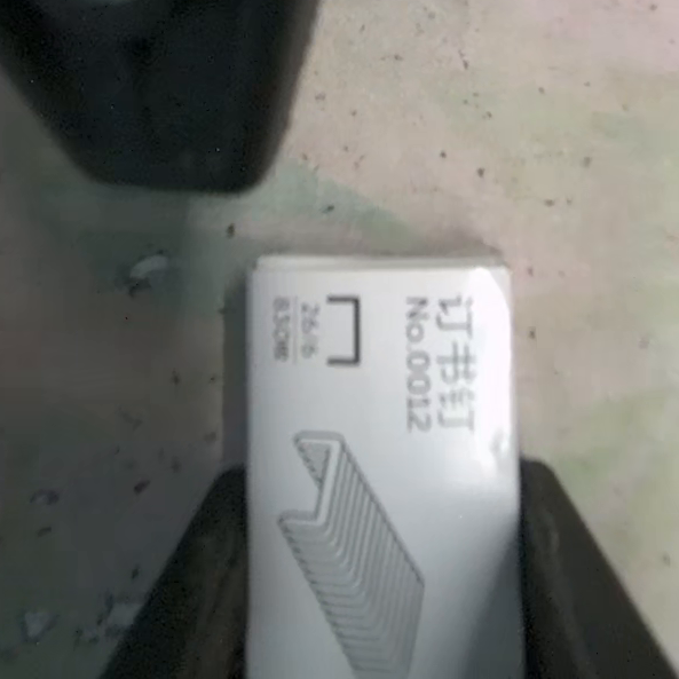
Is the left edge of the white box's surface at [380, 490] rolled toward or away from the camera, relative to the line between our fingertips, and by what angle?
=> Away by 7 degrees
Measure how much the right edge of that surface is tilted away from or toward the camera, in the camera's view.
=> Toward by 6 degrees
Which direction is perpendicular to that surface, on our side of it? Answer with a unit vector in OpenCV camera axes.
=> [-0.16, -0.06, -0.99]
